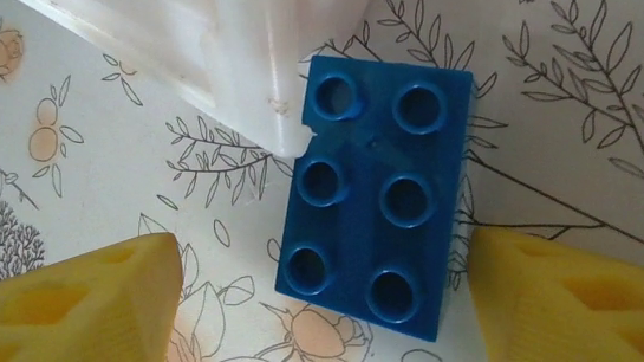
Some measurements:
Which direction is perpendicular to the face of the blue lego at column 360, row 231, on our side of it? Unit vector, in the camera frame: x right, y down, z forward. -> x=-0.31, y=0.17, z=-0.94
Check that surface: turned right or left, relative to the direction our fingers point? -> left
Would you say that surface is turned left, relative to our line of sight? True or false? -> true
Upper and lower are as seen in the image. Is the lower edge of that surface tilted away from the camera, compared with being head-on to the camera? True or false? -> true
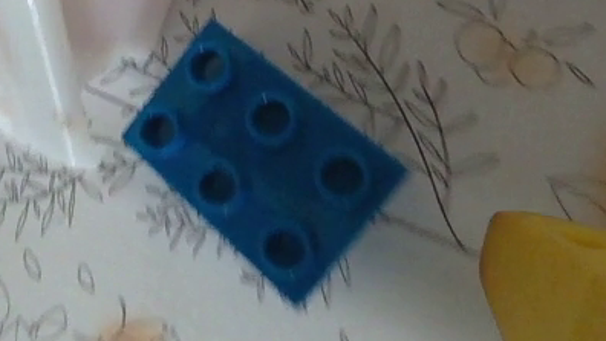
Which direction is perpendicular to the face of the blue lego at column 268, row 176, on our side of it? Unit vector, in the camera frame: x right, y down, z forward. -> x=-0.22, y=-0.02, z=-0.97
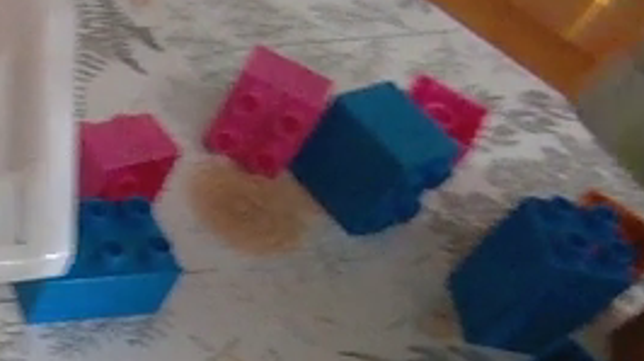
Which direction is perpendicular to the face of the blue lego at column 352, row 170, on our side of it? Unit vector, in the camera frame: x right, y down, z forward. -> x=-0.58, y=0.17, z=-0.80
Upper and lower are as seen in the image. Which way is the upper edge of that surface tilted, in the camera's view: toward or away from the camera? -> toward the camera
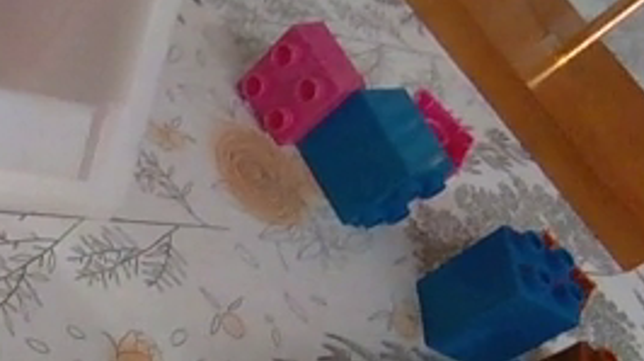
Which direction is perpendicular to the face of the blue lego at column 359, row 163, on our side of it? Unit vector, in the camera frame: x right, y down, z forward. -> x=-0.54, y=0.05, z=-0.84
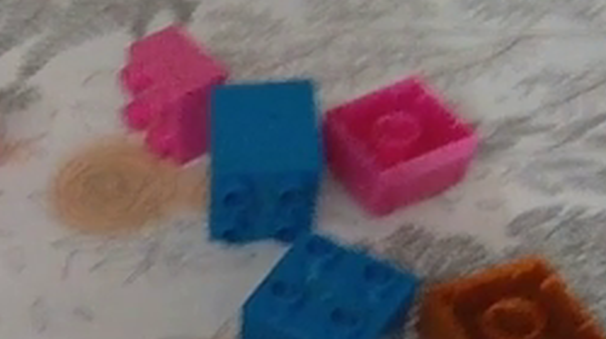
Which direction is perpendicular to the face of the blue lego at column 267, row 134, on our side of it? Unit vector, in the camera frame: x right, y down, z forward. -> x=0.05, y=-0.69, z=-0.72
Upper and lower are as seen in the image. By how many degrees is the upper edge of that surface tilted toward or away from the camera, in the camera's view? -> away from the camera by 46 degrees
